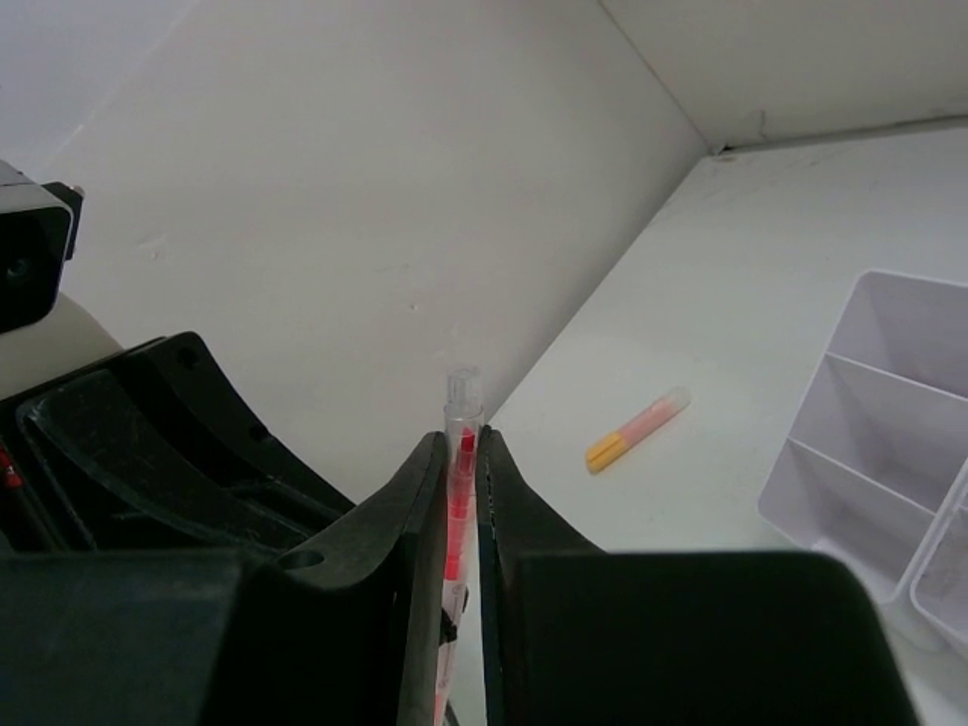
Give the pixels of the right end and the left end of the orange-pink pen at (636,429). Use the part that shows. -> (688,391) and (586,466)
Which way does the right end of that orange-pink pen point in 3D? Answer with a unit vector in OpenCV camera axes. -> (0.79, -0.61, -0.13)
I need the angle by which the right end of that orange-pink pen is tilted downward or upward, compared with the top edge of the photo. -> 36° upward
